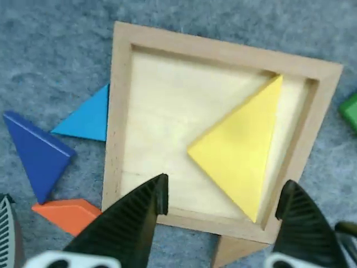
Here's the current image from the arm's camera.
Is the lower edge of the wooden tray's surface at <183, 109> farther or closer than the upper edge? farther
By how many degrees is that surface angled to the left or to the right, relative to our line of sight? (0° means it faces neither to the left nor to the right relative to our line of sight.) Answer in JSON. {"direction": "left", "degrees": 3}
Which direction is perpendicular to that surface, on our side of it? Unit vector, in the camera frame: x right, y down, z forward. x=-0.07, y=0.36, z=-0.93
